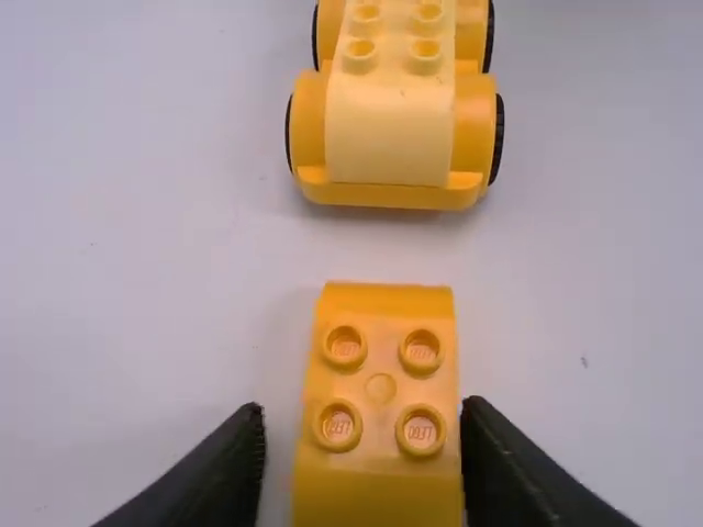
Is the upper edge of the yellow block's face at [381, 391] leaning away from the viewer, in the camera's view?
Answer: Yes.
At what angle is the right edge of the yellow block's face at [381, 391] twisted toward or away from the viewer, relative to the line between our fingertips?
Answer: Toward the viewer by 4°.
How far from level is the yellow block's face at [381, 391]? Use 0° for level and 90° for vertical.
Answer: 1°.
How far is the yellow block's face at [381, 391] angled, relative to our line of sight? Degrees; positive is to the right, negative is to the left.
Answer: -2
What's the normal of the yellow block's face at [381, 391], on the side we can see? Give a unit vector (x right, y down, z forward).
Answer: [-0.09, -0.49, -0.87]
